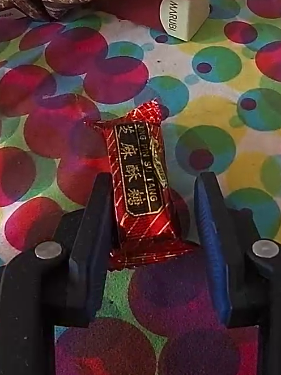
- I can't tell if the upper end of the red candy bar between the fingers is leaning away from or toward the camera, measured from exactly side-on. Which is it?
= away
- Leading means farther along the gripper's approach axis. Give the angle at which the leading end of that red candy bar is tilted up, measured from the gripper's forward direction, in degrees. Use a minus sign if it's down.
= 39
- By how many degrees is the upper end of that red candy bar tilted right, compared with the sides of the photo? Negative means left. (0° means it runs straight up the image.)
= -10
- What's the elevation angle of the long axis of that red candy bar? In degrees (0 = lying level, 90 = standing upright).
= 3°
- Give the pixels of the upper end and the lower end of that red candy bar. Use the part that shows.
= (127, 103) and (154, 263)
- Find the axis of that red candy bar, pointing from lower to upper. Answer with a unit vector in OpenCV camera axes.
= x=-0.15, y=-0.92, z=0.35
